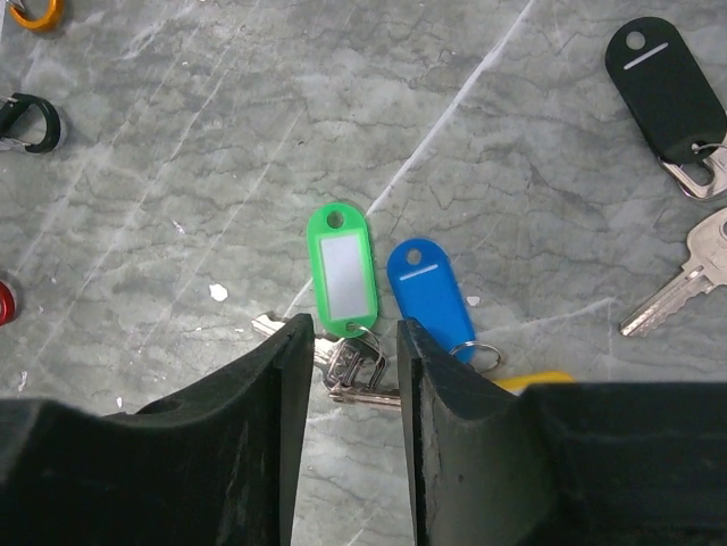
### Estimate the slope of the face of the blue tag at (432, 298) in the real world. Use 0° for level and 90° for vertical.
4 degrees

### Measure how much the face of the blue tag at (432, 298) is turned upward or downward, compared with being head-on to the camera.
downward by 7 degrees

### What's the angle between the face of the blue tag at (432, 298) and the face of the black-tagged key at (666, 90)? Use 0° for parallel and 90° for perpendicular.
1 degree

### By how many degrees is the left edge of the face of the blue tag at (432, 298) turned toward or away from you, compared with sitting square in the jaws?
away from me by 12 degrees

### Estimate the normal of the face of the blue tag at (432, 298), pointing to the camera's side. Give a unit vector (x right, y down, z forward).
[-0.23, 0.06, -0.97]

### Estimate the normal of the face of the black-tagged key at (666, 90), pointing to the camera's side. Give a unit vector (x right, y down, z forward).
[-0.24, 0.07, -0.97]

